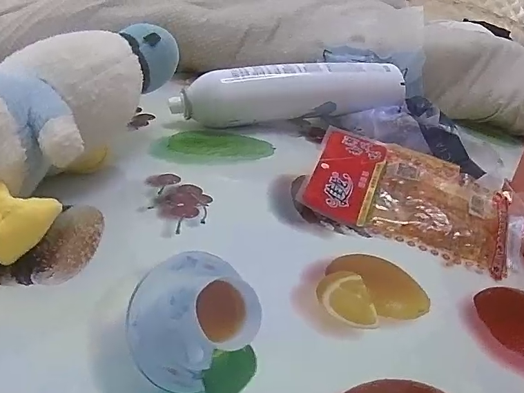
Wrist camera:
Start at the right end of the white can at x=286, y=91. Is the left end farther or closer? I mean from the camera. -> closer
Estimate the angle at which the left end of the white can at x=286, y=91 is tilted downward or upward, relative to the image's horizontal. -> down by 5°
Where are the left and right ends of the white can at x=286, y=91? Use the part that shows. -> x=169, y=108 and x=404, y=86
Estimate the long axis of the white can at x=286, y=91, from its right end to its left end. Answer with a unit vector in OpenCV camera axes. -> (-0.96, 0.17, -0.23)
